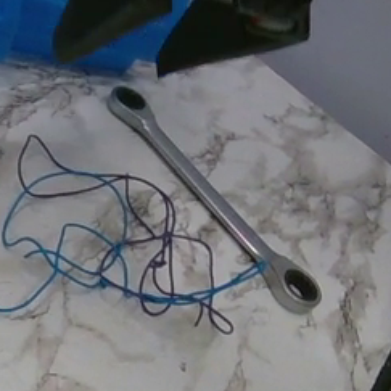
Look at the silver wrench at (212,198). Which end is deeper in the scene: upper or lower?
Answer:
The upper end.
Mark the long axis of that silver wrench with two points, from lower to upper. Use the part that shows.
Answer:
(313,308) and (113,91)
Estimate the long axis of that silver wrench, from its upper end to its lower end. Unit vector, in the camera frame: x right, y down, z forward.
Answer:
x=0.64, y=0.71, z=-0.29
